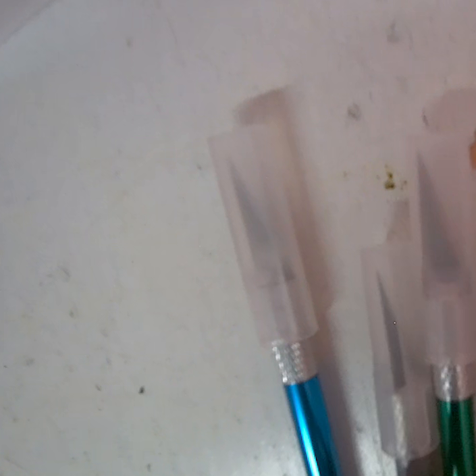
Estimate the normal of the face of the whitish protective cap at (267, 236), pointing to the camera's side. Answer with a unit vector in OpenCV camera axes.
[-0.52, 0.13, -0.84]
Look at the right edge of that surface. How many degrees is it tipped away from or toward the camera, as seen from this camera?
toward by 28 degrees
